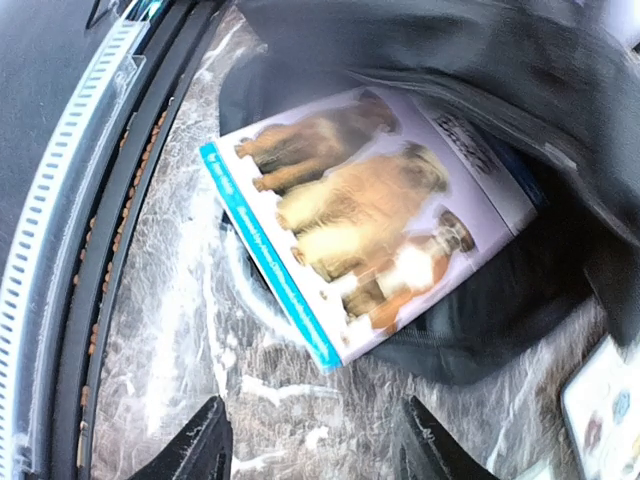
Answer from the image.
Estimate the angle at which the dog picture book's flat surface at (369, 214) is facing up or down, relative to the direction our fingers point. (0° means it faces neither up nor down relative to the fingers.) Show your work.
Normal (right, down, forward): [0.18, -0.29, -0.94]
Fingers: [-0.02, -0.43, 0.90]
Result: Up by 43°.
